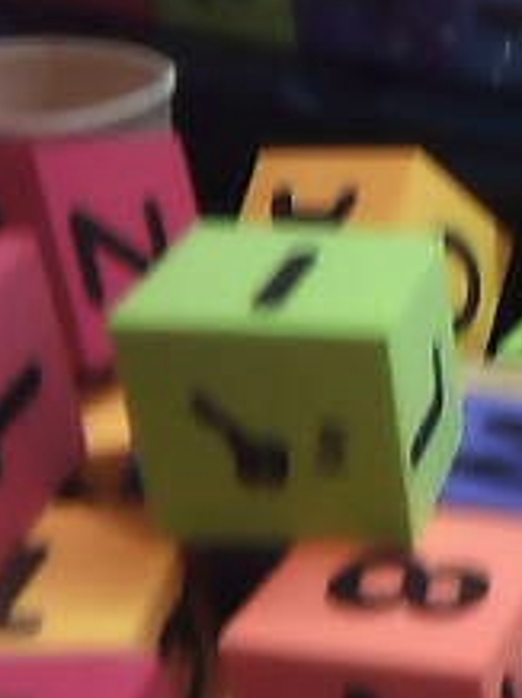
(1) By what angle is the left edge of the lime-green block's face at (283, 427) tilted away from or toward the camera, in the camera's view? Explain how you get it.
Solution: Normal (right, down, forward): (-0.34, 0.47, -0.82)
Result: Away from the camera by 22 degrees.
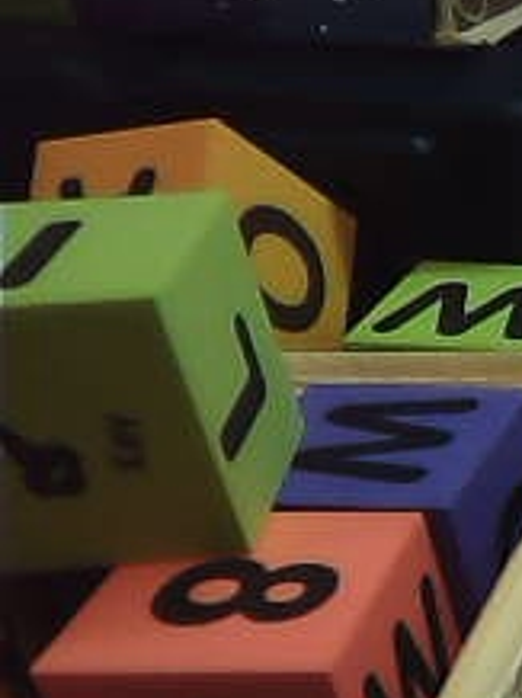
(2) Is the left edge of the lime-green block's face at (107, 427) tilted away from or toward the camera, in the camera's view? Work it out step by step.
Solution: Normal (right, down, forward): (-0.27, 0.45, -0.85)
Result: Away from the camera.
